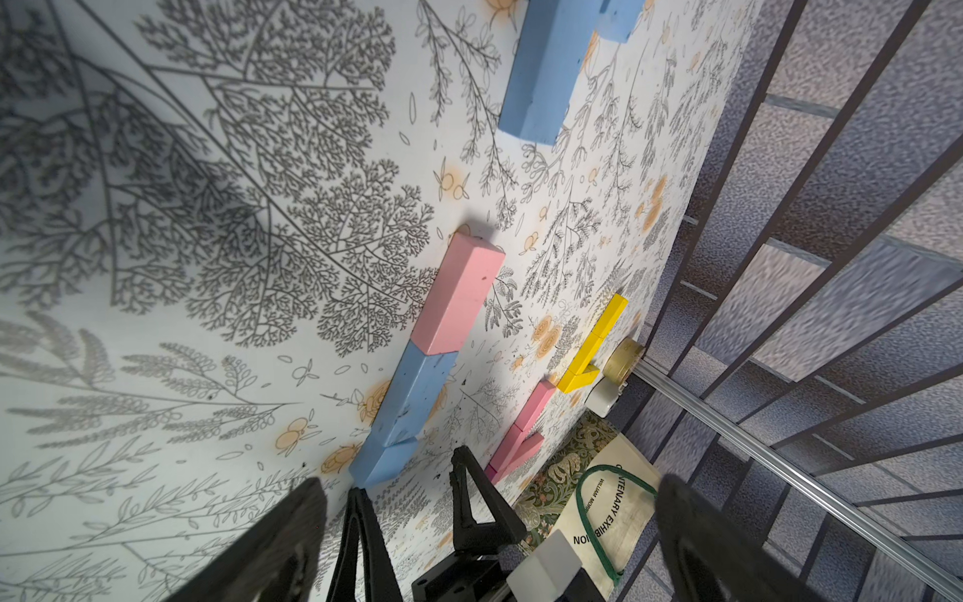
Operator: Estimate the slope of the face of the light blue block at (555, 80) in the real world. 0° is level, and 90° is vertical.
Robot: 1°.
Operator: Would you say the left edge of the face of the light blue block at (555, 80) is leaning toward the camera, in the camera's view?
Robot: Yes.
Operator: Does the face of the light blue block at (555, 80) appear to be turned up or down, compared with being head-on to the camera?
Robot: Down.
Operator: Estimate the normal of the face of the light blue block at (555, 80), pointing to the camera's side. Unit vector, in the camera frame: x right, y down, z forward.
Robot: (0.68, 0.52, -0.52)
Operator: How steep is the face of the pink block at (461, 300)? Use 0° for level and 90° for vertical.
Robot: 2°.
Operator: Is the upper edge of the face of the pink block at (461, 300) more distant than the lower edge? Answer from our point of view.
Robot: No.
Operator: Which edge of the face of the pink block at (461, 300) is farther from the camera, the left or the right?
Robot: Right.
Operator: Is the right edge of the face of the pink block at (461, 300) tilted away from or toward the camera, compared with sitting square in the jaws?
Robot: Away.
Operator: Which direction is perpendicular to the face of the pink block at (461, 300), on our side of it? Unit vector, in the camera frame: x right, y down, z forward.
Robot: (0.68, 0.51, -0.52)
